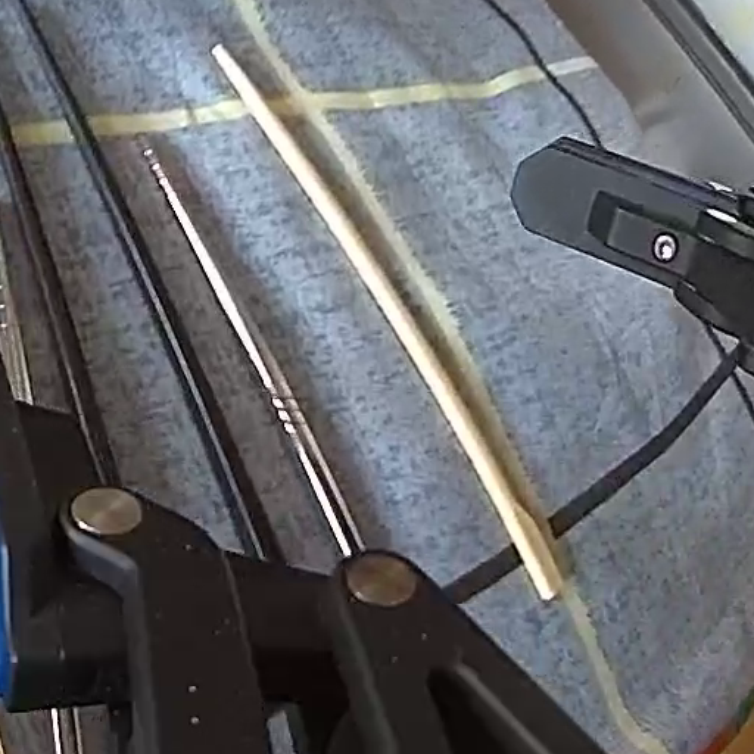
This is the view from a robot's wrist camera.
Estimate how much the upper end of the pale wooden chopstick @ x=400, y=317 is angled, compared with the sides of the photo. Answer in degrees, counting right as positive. -32
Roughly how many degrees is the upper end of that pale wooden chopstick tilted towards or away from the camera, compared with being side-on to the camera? 8 deg away from the camera
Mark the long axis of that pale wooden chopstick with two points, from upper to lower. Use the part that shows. x=215, y=47 and x=556, y=597
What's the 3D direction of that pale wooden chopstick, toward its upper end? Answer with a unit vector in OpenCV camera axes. (-0.54, -0.84, 0.08)
